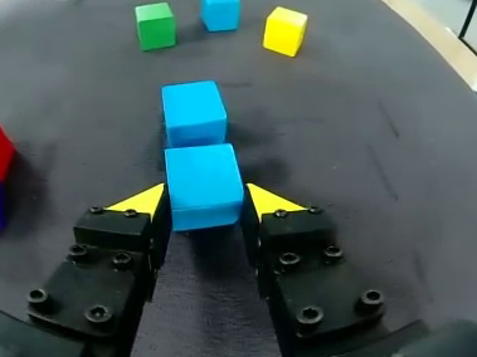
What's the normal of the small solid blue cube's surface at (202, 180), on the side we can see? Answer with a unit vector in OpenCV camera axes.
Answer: (0.12, -0.50, -0.86)
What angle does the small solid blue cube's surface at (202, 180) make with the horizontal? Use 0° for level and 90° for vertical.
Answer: 1 deg
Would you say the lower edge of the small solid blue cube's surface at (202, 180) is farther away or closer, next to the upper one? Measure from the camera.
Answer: Closer
